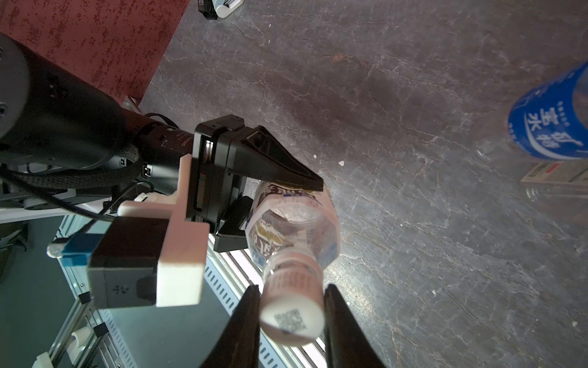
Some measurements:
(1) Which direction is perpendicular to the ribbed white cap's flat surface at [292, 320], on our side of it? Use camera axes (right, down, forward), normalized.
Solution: (-0.03, 0.19, -0.98)
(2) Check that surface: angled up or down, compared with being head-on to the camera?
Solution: down
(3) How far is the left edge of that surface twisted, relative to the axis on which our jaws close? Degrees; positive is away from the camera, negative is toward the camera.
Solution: 2
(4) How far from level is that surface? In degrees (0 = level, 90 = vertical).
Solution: 22 degrees
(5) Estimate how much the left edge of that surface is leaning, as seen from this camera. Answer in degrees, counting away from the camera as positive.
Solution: 3
